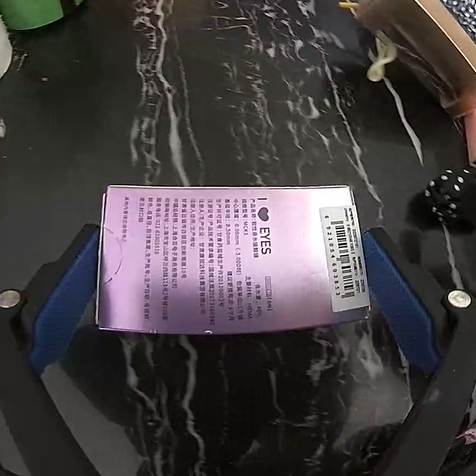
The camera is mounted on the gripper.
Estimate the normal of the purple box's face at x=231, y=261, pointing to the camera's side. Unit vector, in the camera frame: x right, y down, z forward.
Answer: x=0.12, y=-0.22, z=-0.97
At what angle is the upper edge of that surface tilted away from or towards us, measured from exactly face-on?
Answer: away by 9°
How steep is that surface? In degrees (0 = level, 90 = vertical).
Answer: 3°
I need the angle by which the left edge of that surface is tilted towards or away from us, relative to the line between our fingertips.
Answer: towards by 5°
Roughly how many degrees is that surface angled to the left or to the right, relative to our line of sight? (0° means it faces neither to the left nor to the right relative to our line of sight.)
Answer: right by 6°
